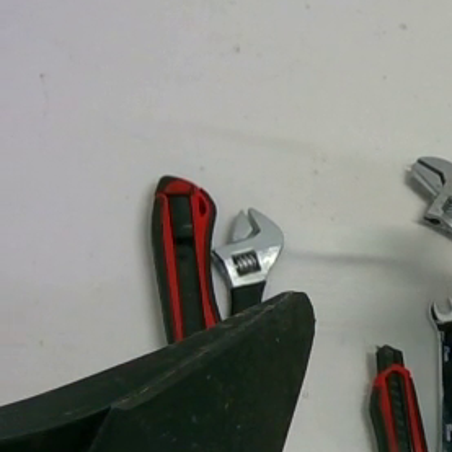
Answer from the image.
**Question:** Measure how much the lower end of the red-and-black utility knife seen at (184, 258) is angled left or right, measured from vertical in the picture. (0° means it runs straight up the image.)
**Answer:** right by 3 degrees

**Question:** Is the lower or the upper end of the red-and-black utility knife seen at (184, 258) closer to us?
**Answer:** lower

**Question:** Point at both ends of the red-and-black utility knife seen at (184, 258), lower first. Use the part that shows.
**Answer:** (188, 340) and (180, 176)

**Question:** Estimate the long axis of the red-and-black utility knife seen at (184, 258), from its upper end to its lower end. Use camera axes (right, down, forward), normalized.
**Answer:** x=0.06, y=0.88, z=-0.48

